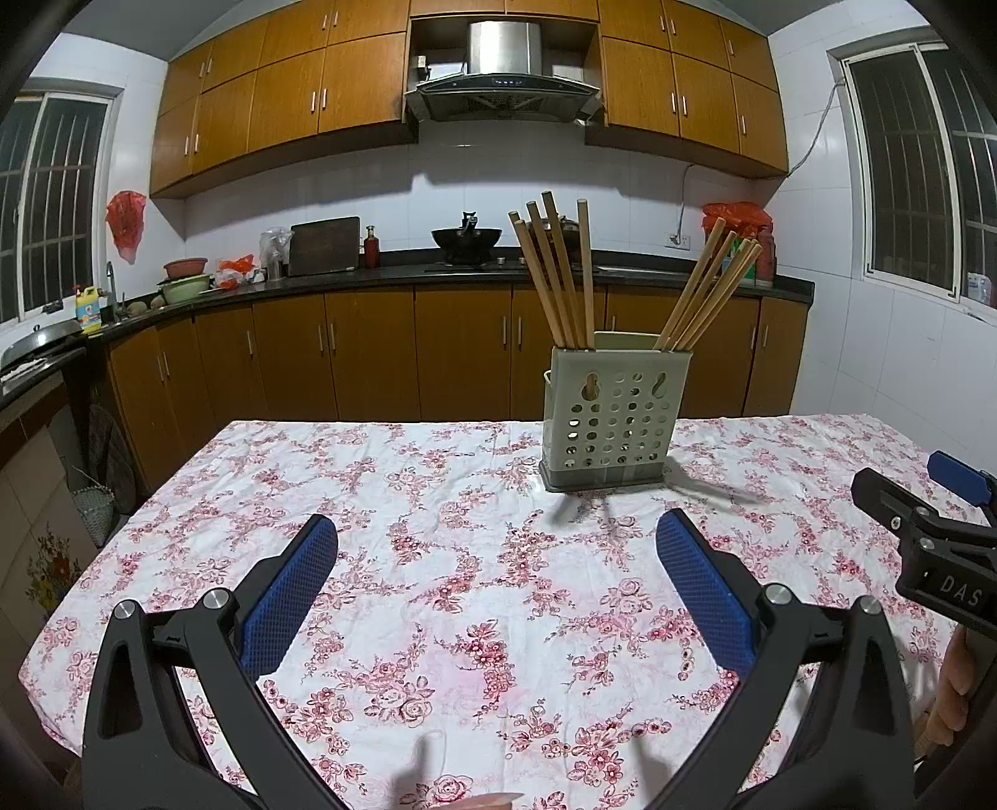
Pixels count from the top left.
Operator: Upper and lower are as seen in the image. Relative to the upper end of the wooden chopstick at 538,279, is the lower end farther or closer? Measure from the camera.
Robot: farther
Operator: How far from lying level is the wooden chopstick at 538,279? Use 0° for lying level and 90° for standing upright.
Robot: 61 degrees
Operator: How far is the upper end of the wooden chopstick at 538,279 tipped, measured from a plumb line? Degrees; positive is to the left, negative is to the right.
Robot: 19
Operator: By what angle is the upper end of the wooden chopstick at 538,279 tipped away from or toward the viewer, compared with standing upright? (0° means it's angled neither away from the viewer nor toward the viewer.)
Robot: 23 degrees toward
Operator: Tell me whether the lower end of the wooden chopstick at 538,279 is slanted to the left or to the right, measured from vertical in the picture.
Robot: right
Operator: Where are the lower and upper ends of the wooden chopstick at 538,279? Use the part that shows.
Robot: 561,348 and 514,210
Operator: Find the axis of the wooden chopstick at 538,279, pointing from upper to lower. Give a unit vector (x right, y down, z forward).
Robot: (0.34, 0.68, 0.65)
